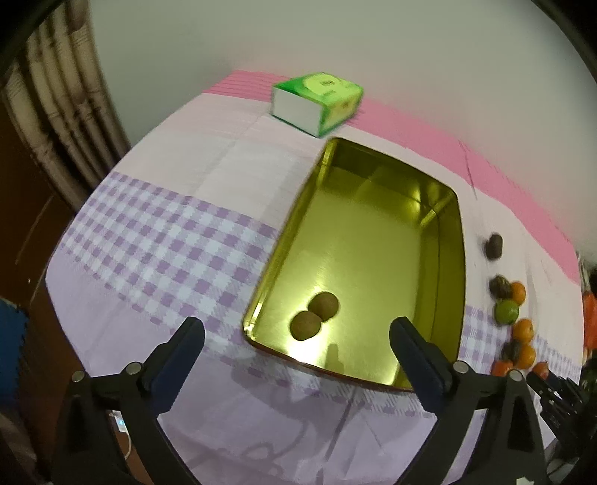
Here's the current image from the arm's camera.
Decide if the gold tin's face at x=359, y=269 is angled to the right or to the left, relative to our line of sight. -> to the right
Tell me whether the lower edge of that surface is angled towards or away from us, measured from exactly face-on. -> towards us
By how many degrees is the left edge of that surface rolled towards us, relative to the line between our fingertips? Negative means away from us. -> 6
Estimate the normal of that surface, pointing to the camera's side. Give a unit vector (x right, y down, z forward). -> (0.12, -0.46, -0.88)
